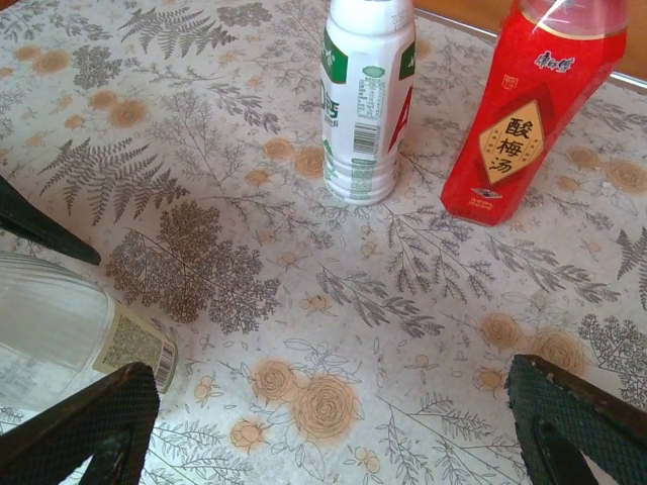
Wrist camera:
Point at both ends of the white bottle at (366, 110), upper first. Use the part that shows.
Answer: (371, 0) and (362, 204)
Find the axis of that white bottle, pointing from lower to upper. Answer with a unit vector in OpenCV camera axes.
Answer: [-0.06, -0.53, -0.84]
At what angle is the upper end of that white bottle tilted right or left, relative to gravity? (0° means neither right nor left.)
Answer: 1 degree left
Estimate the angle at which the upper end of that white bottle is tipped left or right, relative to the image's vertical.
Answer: 3 degrees right
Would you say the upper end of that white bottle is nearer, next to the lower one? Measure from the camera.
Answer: yes
